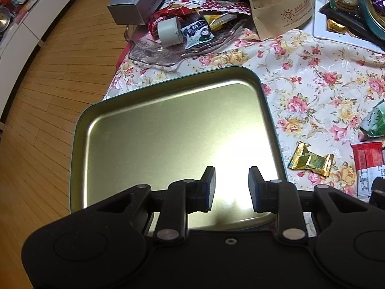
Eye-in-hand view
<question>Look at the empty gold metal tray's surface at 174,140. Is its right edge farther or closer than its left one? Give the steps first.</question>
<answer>Normal (right, down, forward): x=-0.30, y=-0.29, z=-0.91
Result: closer</answer>
